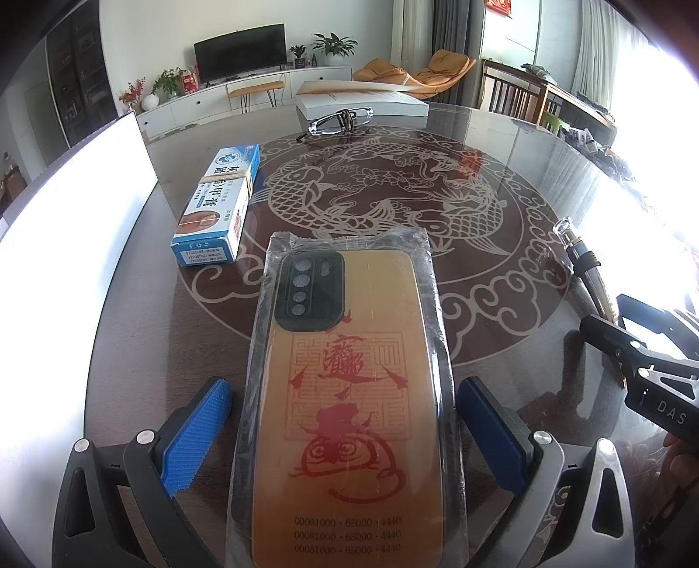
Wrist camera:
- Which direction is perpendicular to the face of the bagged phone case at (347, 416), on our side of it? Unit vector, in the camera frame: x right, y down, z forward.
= [0.00, -0.65, -0.76]
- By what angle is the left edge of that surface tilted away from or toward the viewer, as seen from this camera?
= 0°
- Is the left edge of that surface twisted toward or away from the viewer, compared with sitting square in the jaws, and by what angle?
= 2° away
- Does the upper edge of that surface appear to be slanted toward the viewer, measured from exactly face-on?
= no
